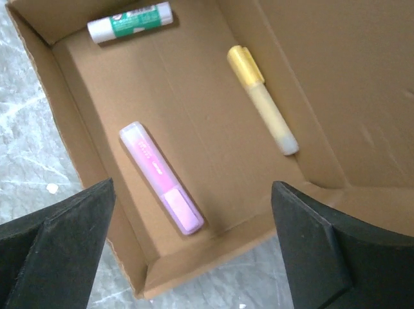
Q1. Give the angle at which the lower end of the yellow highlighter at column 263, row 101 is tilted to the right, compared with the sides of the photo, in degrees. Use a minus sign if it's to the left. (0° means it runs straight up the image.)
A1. 29

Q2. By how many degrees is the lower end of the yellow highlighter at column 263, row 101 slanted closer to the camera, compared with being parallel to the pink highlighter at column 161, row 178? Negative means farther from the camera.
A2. 0

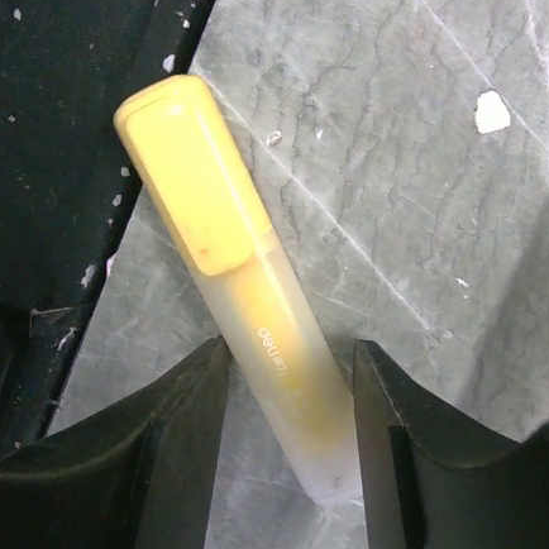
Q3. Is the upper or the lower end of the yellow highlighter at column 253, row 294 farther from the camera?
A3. lower

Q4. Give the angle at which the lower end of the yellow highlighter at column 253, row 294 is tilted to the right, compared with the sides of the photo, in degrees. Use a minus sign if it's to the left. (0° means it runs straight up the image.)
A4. 24

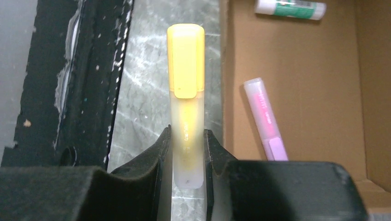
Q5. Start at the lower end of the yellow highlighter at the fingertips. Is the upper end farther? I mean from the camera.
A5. no

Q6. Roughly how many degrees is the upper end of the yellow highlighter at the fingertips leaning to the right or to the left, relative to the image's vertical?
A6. left by 2°

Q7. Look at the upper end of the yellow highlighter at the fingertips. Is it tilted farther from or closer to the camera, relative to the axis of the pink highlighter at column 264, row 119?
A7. closer

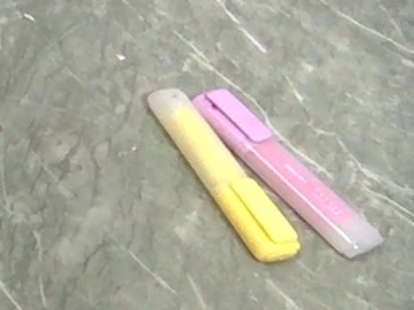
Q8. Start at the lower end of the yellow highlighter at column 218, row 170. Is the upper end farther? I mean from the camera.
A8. yes

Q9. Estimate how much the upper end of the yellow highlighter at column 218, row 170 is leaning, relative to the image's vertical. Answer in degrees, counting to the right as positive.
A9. -37

